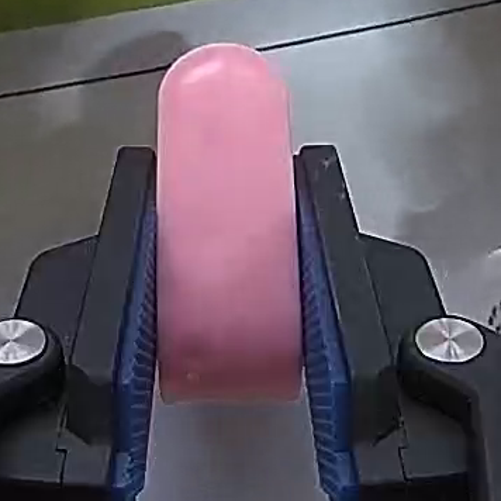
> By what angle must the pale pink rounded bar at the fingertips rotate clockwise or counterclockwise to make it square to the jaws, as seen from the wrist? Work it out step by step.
Ends: upper <224, 45>; lower <230, 402>
Axis, lower to upper (right, down, forward): (-0.02, -1.00, 0.09)
Fingers: (-0.04, -0.57, 0.82)
Result: turn it 1° clockwise
